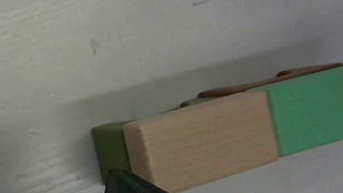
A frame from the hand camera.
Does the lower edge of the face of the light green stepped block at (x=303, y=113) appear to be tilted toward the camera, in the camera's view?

nope

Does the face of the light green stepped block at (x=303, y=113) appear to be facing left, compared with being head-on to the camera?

nope

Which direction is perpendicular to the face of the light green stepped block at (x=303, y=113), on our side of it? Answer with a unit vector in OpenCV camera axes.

[0.60, 0.08, -0.79]

